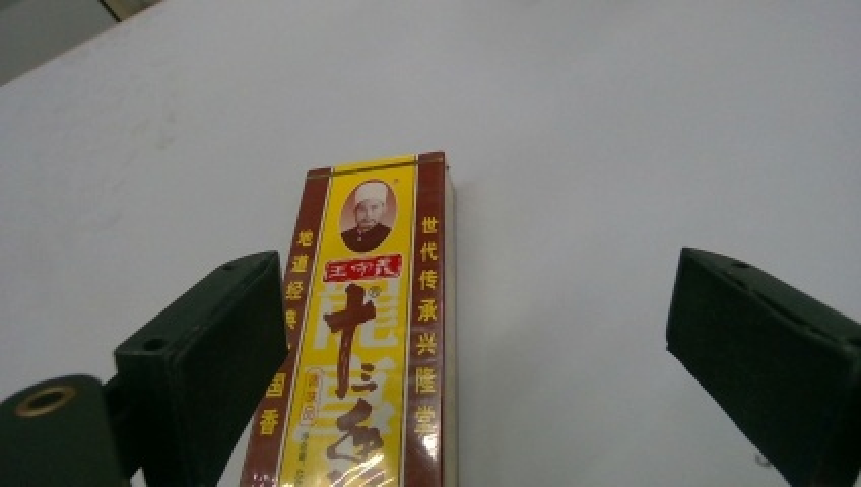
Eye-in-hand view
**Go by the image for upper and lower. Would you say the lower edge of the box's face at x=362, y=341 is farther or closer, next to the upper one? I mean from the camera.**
Closer

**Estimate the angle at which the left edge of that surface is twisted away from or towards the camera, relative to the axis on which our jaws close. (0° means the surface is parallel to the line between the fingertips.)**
12° away

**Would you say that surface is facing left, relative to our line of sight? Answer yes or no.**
Yes

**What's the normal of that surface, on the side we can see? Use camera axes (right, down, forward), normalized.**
(-0.20, -0.52, -0.83)

